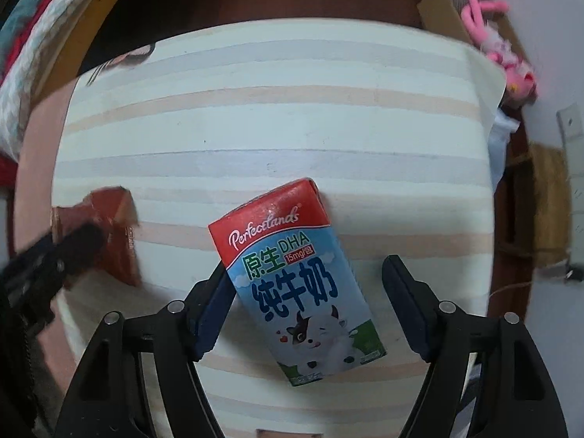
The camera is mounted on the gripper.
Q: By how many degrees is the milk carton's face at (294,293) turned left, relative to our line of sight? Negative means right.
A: 5
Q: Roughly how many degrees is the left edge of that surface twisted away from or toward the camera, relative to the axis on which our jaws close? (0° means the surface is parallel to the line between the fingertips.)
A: away by 2°
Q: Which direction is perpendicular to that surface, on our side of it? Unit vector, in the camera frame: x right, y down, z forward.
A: [-0.10, -0.04, -0.99]
